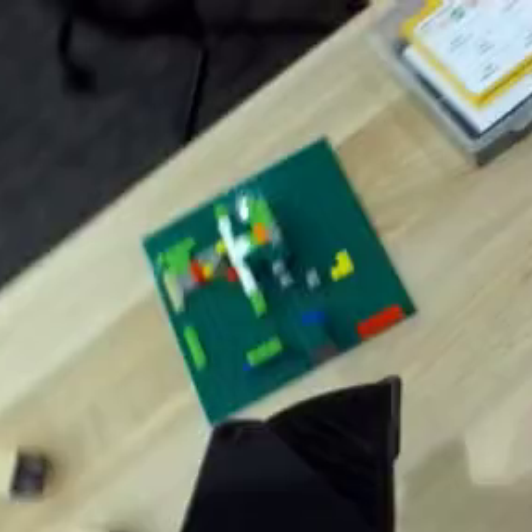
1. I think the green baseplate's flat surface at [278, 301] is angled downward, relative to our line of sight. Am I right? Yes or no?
no
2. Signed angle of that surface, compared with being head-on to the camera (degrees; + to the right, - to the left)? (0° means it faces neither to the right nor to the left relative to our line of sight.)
-24
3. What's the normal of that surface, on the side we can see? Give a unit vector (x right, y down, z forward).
(-0.40, -0.39, -0.83)
